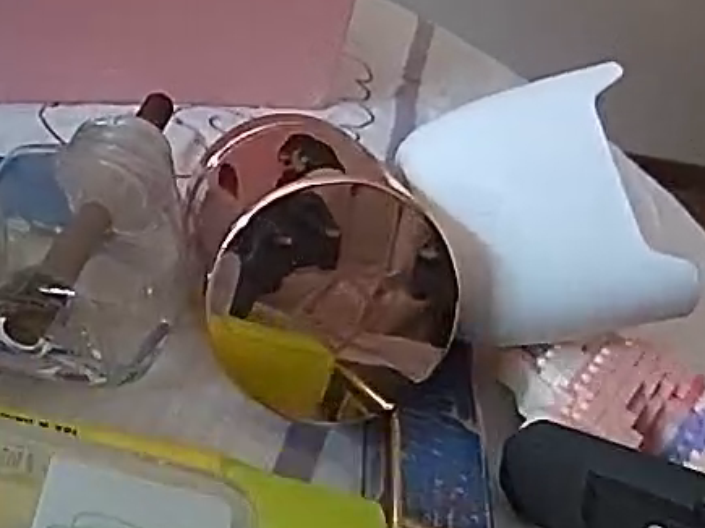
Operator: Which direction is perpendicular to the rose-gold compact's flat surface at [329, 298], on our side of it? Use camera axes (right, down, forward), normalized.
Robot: (0.35, 0.26, -0.90)
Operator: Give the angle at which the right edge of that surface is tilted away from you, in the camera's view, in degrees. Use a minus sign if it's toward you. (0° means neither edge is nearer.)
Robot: 20
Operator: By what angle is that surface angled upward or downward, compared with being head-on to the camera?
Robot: 18° down
